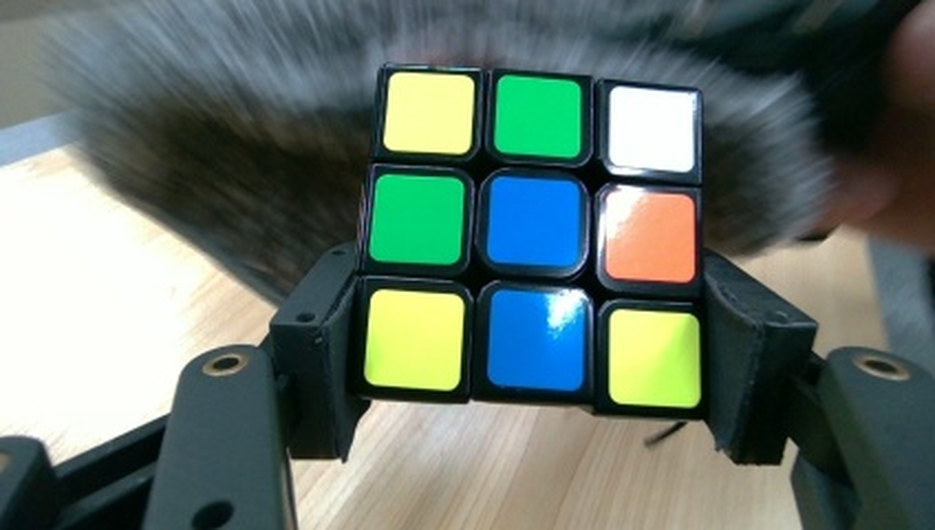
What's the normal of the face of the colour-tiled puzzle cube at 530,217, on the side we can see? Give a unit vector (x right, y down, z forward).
(-0.02, -0.14, -0.99)
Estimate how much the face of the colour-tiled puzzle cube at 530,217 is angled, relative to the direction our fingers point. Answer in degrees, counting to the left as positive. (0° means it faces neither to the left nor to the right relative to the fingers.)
1
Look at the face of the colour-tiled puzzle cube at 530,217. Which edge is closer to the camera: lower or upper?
Lower.
